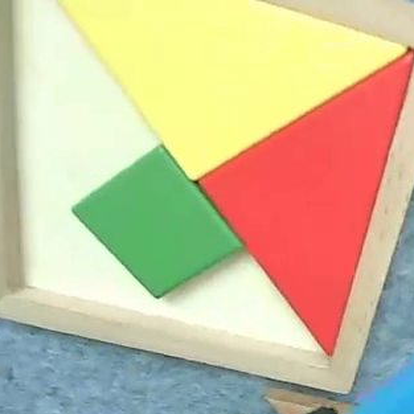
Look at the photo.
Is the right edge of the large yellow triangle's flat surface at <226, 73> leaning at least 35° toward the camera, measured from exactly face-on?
no
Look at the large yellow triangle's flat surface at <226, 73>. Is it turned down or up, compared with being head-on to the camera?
down
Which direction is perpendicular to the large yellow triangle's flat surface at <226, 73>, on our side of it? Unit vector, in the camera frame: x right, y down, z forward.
x=-0.27, y=0.34, z=-0.90
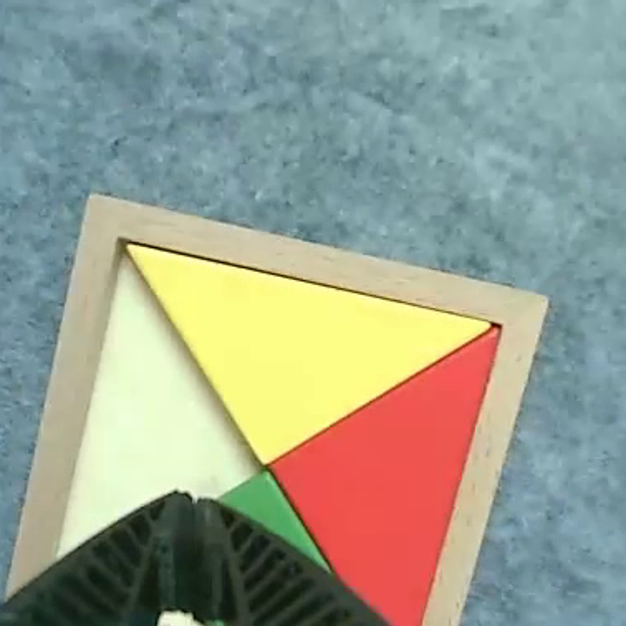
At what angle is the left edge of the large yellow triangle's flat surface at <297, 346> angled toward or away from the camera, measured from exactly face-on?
1° away
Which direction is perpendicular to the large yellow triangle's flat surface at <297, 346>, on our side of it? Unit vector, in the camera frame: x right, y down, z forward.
x=0.00, y=-0.02, z=-1.00
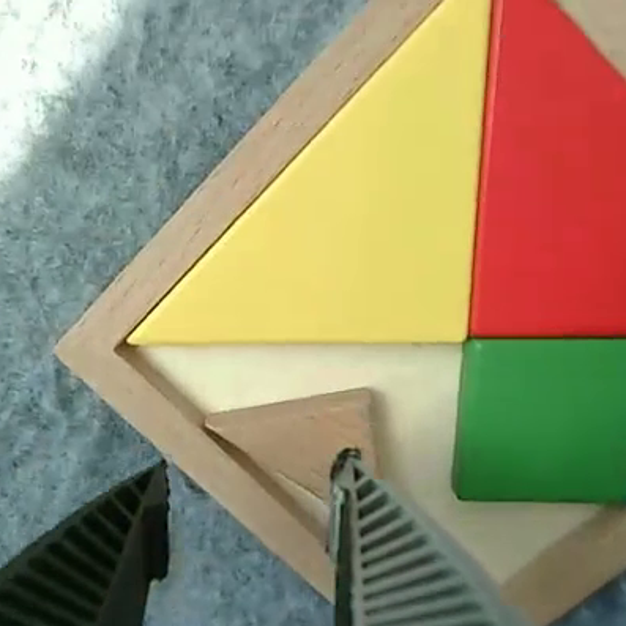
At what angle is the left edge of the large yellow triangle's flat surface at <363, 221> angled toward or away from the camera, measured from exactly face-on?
4° toward
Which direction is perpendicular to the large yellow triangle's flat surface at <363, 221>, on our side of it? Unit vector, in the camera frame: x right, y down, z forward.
x=0.01, y=0.20, z=-0.98
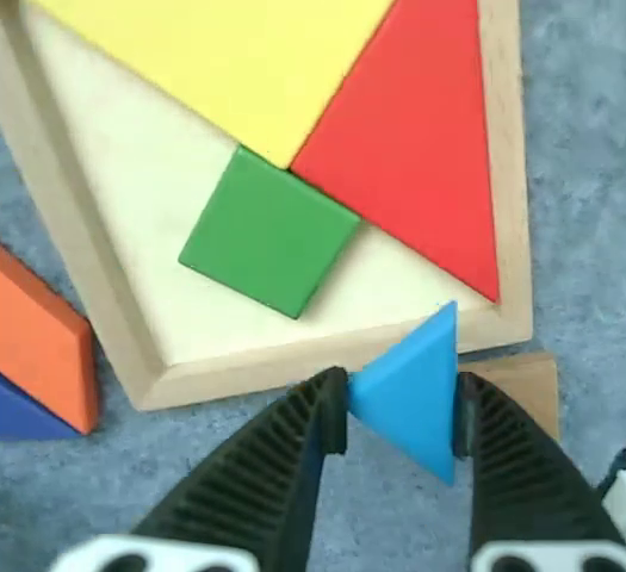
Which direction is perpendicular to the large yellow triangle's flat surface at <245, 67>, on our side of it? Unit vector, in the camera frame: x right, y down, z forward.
x=-0.06, y=0.42, z=-0.90
